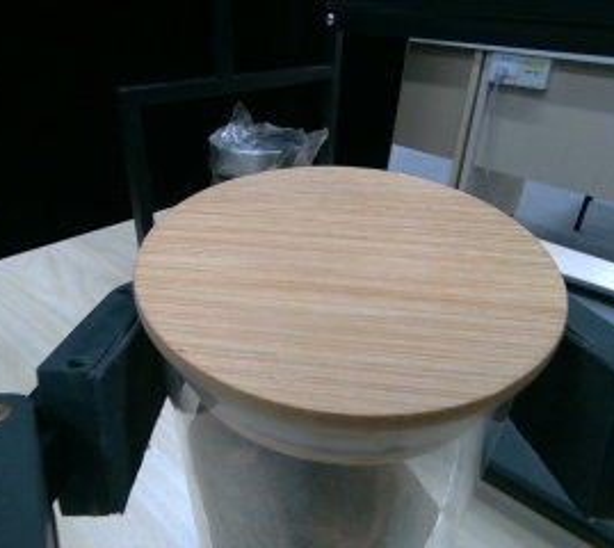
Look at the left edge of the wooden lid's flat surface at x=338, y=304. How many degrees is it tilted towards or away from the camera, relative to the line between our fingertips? 0°
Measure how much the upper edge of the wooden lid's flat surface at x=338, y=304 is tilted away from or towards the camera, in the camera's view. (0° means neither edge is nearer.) 52° away
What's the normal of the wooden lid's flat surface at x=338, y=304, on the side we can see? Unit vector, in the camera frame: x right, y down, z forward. (0.03, -0.82, -0.56)
